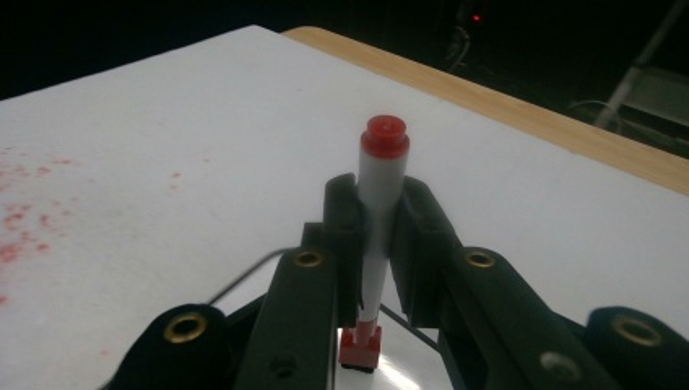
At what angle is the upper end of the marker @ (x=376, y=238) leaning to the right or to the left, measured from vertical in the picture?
right by 5°
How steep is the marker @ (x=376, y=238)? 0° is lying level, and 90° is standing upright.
74°
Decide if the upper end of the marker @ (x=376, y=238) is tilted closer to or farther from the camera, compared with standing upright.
farther
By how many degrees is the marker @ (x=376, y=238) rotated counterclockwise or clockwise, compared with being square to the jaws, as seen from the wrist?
CW by 1°
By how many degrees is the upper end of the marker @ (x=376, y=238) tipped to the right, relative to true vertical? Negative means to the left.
-5
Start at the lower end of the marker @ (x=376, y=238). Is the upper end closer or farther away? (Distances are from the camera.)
closer
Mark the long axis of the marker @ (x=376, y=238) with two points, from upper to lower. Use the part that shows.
(x=386, y=115) and (x=365, y=369)
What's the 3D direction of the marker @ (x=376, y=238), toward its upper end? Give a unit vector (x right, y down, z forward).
(0.03, -0.88, -0.47)
